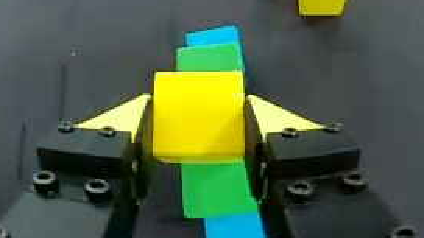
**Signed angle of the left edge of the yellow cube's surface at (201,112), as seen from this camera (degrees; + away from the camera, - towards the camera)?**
1

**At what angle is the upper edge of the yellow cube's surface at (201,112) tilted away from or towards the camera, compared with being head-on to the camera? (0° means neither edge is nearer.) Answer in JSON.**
{"direction": "away", "degrees": 20}

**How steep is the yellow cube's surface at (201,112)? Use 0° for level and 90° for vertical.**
10 deg

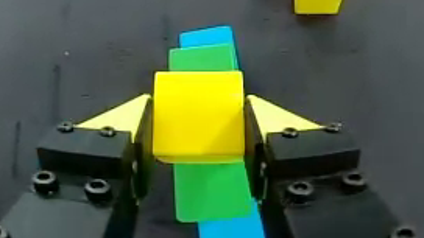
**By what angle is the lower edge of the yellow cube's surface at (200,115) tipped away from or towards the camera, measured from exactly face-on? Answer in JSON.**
{"direction": "towards", "degrees": 10}

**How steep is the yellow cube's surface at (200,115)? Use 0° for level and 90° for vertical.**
10 deg

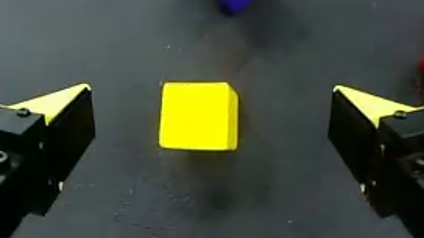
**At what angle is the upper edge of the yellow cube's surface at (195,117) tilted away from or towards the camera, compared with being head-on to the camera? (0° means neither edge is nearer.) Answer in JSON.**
{"direction": "away", "degrees": 7}

